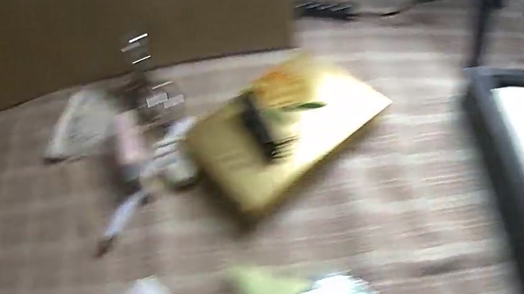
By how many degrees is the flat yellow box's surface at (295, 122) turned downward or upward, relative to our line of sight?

36 deg up

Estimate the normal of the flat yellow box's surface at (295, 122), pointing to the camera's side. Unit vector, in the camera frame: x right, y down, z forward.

(-0.12, -0.54, -0.83)

